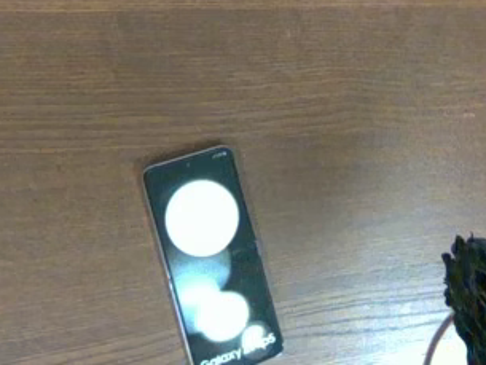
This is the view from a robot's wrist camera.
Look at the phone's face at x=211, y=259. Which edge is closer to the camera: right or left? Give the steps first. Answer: Normal (right, down, forward): x=0.28, y=0.08, z=-0.96
Result: left
